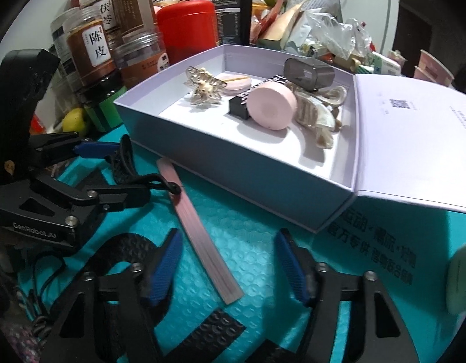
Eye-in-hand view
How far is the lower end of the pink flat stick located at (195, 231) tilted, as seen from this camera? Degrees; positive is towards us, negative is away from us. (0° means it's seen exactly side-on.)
27
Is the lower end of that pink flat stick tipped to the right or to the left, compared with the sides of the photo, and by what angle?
26° right
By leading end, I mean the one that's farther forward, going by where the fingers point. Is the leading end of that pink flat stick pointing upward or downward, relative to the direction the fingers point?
up
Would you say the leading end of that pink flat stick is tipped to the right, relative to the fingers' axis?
nope
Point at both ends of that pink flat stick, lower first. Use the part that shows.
(234, 302) and (163, 157)
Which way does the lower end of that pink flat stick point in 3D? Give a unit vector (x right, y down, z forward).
(0.49, 0.71, -0.50)
